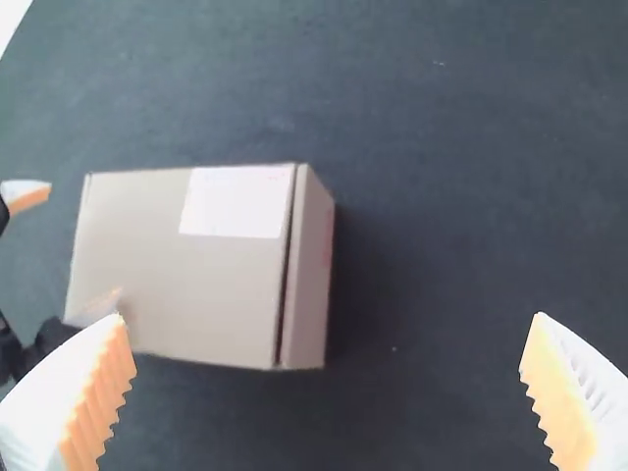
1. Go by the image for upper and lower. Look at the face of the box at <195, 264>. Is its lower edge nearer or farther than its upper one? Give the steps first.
Normal (right, down, forward): [-0.27, -0.25, -0.93]
Result: nearer
